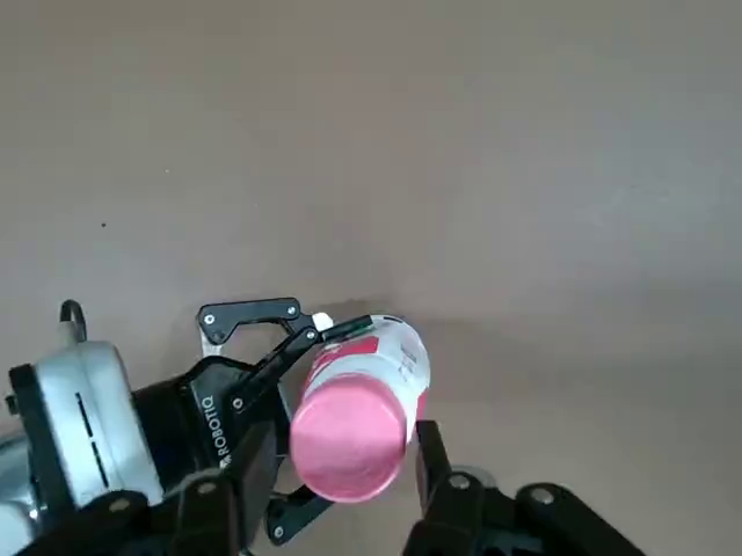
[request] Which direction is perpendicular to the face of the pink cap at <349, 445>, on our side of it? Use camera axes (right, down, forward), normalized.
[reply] [-0.04, -0.11, -0.99]
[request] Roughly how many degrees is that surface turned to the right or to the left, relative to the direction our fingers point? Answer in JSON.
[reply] {"direction": "left", "degrees": 2}
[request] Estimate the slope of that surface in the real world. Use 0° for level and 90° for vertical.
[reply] 6 degrees.
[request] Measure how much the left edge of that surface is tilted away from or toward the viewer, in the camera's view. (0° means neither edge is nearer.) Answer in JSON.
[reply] {"direction": "away", "degrees": 5}
